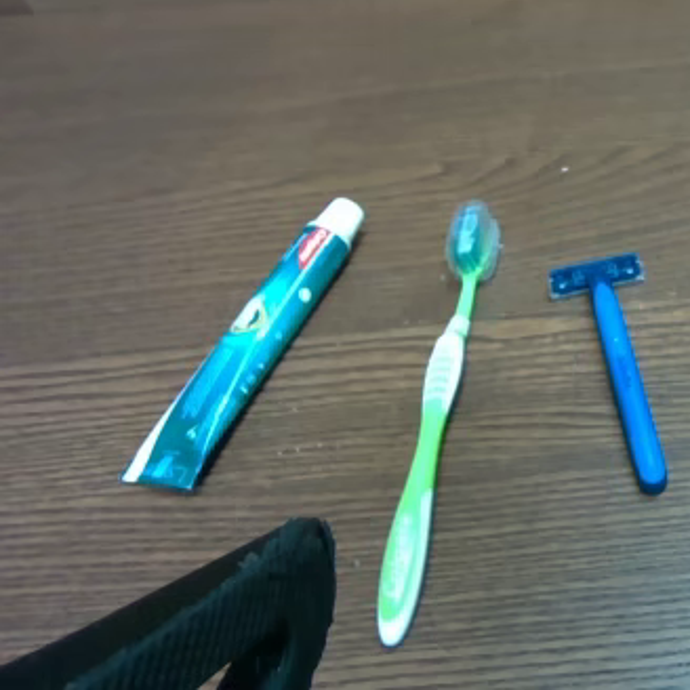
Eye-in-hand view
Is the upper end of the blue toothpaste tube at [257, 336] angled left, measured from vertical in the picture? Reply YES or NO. NO
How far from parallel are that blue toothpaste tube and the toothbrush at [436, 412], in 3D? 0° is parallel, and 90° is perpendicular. 14°
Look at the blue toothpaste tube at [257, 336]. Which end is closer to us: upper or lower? lower
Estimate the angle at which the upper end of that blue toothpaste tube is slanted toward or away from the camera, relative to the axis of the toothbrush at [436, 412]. toward by 11°
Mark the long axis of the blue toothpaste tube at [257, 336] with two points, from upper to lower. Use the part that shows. [354, 202] and [146, 490]
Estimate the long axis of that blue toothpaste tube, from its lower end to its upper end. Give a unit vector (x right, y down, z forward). (0.44, -0.79, 0.43)
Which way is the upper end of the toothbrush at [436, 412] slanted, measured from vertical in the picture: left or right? right
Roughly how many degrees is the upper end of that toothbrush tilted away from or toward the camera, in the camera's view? away by 36°
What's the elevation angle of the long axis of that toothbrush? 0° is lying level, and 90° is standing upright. 0°
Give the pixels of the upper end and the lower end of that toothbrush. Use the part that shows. [484, 203] and [384, 646]
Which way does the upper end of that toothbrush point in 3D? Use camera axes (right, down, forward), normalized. (0.25, -0.77, 0.59)
